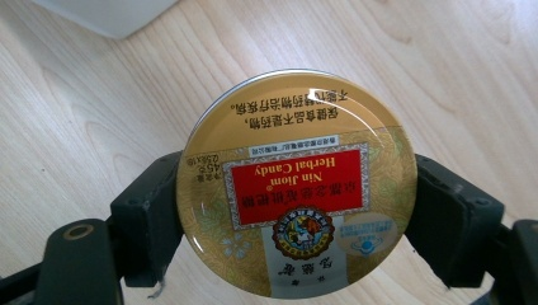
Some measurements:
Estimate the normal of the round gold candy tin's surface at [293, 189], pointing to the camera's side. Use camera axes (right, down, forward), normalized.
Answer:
(0.05, 0.22, -0.97)
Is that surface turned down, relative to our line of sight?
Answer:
Yes.
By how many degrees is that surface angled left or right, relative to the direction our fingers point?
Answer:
Right by 2°.
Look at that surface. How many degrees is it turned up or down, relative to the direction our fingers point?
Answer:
Up by 5°.
